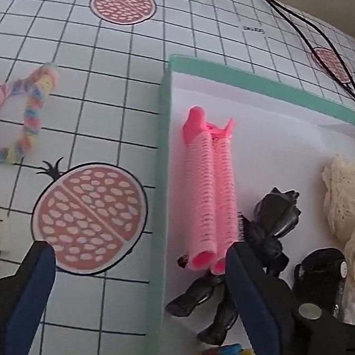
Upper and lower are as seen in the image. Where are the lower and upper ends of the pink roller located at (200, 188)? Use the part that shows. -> (204, 269) and (194, 106)
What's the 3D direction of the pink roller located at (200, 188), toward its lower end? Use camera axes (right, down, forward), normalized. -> x=0.00, y=0.72, z=-0.70
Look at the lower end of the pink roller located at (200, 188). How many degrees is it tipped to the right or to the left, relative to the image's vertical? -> 3 degrees to the right
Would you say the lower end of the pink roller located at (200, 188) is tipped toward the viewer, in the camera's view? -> yes
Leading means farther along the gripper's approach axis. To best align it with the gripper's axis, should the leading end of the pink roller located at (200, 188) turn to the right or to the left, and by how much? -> turn it 6 degrees to the left
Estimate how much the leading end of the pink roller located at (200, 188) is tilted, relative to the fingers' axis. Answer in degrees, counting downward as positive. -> -28
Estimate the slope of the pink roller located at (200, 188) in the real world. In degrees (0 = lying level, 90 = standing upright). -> 15 degrees
